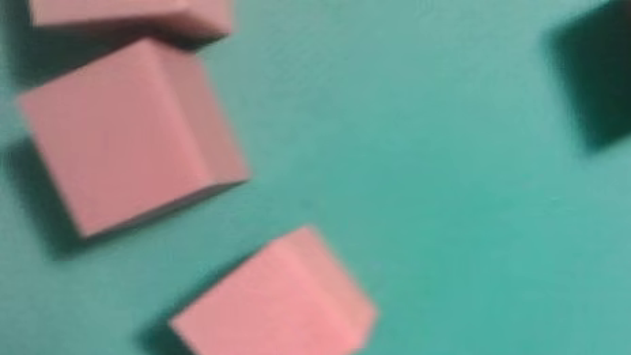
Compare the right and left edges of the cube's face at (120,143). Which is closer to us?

Right.

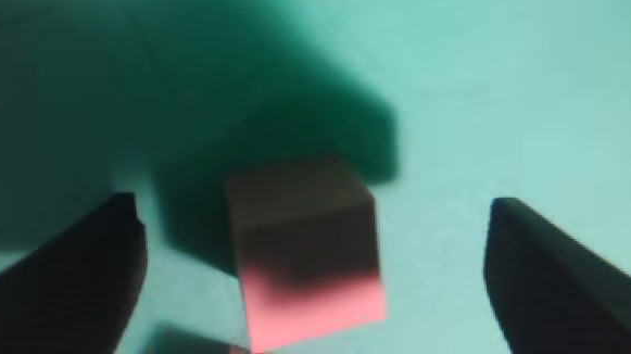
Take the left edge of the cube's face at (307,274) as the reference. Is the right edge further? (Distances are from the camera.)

Yes.

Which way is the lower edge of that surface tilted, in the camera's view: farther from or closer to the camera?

Farther.

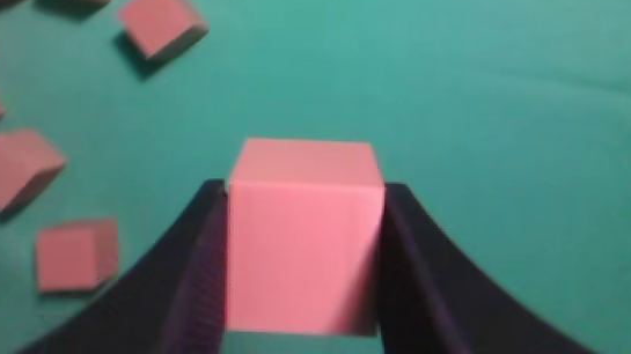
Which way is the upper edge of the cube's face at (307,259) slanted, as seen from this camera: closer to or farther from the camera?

Closer.

